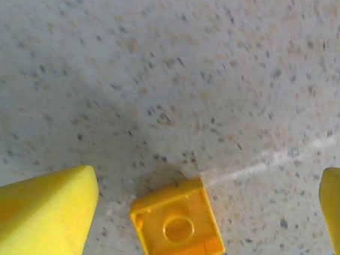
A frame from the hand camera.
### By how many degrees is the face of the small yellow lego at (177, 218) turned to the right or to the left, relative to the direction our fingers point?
To the right by 12 deg

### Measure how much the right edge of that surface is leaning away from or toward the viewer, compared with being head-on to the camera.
Away from the viewer by 7 deg

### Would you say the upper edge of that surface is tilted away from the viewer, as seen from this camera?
No

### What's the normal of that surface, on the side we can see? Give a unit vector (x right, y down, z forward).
(0.07, 0.31, -0.95)

